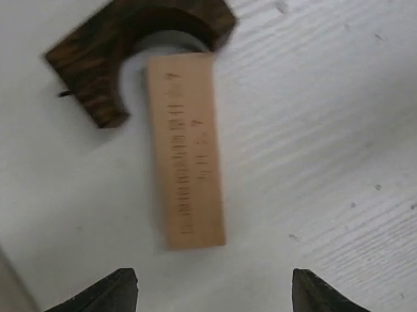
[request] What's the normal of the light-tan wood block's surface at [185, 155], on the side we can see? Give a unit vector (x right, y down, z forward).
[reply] (0.05, 0.07, -1.00)
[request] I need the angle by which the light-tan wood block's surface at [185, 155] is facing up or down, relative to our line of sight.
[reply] Down by 4 degrees.
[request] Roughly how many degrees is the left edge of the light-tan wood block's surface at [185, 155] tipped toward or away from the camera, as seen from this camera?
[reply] 0 degrees.
